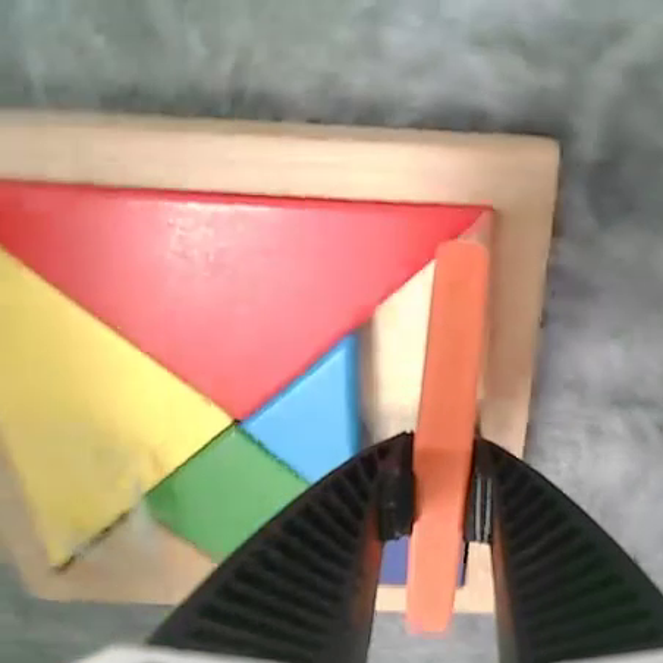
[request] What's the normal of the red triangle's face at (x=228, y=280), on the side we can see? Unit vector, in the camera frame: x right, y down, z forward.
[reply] (-0.20, 0.47, -0.86)
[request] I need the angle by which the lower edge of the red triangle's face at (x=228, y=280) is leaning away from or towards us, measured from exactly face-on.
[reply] Away by 25°.
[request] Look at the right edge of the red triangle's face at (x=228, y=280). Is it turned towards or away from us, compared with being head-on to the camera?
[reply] Towards.
